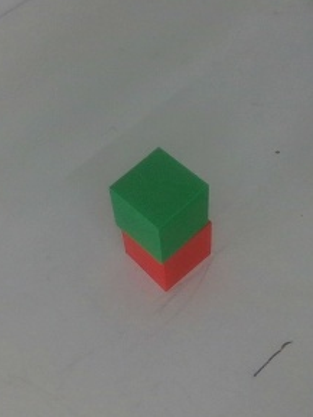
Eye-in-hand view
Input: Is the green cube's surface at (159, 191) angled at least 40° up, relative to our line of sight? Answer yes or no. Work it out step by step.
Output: Normal (right, down, forward): x=-0.04, y=-0.49, z=-0.87
Result: no
